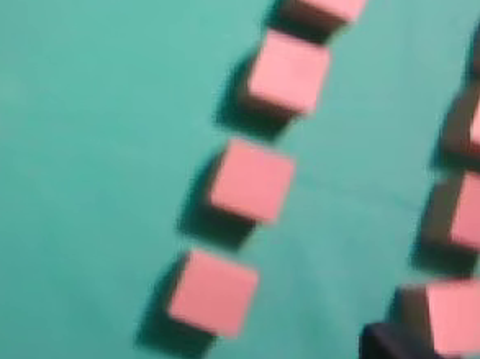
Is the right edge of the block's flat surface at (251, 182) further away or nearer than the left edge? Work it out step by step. Normal (right, down, forward): [0.21, -0.08, -0.98]
Result: further away
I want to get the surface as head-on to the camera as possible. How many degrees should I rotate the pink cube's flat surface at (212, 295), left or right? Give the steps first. Normal (right, down, forward): [0.23, -0.08, -0.97]
Result: turn it 11 deg left
